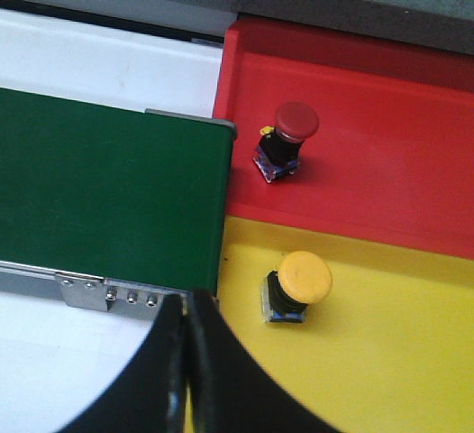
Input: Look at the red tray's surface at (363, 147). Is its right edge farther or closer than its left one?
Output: farther
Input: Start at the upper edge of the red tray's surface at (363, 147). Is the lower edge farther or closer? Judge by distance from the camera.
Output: closer
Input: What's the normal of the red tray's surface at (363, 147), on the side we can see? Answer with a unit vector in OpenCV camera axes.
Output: (0.18, -0.48, -0.86)
